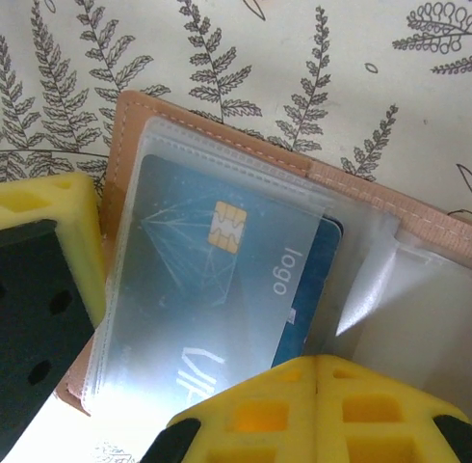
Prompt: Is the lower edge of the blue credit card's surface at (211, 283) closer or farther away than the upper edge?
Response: farther away

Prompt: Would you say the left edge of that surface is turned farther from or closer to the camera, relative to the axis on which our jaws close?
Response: farther

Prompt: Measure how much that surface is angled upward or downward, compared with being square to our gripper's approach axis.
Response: up by 16°

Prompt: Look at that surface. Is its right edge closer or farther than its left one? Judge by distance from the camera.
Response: closer

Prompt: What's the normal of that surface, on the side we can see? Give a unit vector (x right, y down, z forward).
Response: x=-0.49, y=0.15, z=-0.86

